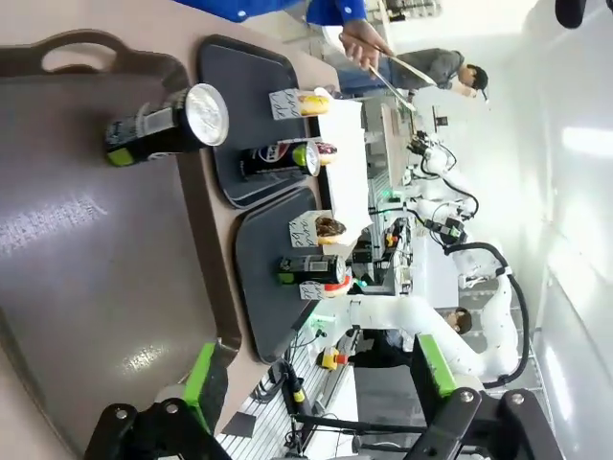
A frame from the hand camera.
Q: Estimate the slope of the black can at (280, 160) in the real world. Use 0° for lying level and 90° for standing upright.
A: 89°
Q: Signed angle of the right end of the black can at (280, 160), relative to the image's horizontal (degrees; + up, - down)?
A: 7
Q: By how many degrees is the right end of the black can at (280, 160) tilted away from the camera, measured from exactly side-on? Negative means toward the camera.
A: -27
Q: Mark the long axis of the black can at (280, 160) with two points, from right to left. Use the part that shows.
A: (319, 155) and (241, 165)
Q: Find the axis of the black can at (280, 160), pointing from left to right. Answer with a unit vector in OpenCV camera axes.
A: [0.92, -0.02, -0.40]
